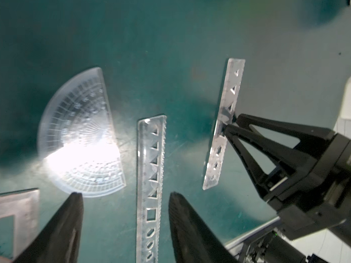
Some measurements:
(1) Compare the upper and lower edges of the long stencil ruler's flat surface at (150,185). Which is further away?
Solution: the lower edge
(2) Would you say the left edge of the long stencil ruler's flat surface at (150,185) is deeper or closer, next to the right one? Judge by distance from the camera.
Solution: closer
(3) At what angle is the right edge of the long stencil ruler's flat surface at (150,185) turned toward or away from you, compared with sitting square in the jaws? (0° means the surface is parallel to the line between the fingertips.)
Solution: 28 deg away from me
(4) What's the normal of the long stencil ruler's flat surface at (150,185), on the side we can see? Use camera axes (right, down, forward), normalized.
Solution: (0.68, 0.35, -0.65)
